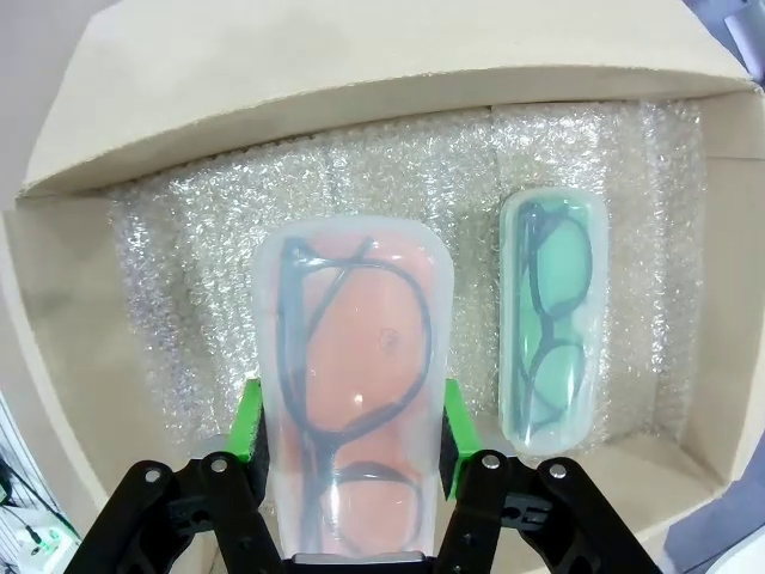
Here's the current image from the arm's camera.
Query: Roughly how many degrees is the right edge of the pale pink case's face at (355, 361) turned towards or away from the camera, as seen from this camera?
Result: 1° away from the camera
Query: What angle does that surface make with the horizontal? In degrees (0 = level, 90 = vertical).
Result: 10°
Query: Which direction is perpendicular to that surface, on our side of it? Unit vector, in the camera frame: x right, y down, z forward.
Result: x=0.08, y=0.07, z=-0.99
